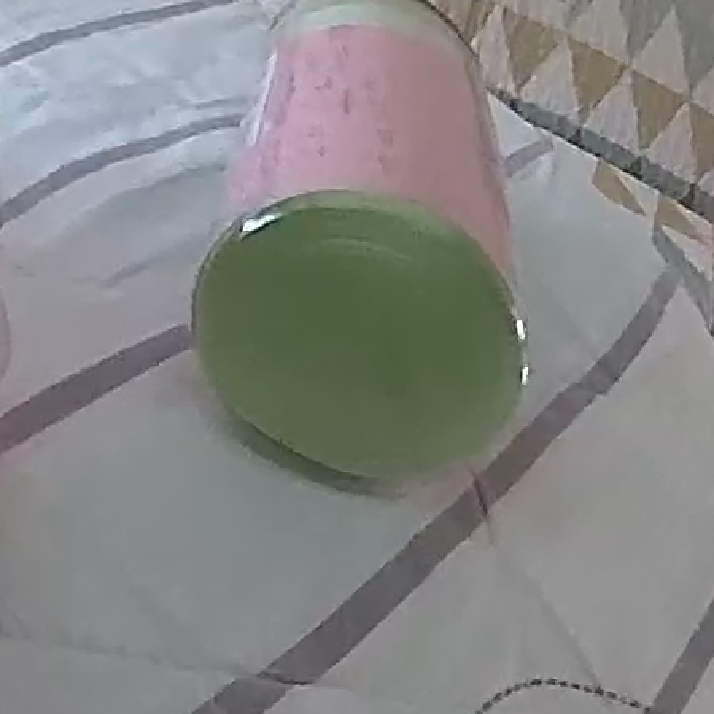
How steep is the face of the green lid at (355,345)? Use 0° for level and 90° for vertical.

87°

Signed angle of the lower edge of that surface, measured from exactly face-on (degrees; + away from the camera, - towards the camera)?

33

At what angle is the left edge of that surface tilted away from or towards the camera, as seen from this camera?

6° away

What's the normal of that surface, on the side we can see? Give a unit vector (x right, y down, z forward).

x=-0.09, y=0.55, z=-0.83

